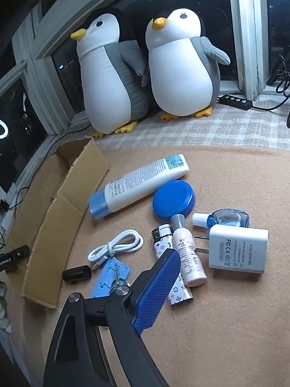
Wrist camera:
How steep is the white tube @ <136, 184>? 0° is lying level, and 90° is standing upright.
2 degrees
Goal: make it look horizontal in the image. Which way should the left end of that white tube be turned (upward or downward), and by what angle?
turn it up by 29 degrees
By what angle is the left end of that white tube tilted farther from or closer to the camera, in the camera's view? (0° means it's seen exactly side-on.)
farther by 11 degrees
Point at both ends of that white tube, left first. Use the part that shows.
<90, 212> and <185, 159>
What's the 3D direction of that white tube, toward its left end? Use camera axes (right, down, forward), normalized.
[-0.88, 0.45, 0.16]
